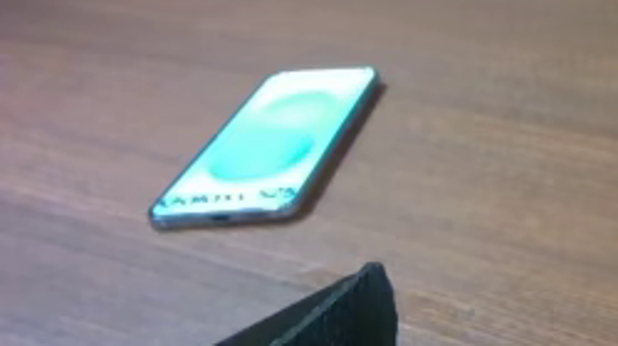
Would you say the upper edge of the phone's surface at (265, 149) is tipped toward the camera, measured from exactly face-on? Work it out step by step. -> Normal (right, down, forward): (-0.25, -0.82, -0.52)
Result: no
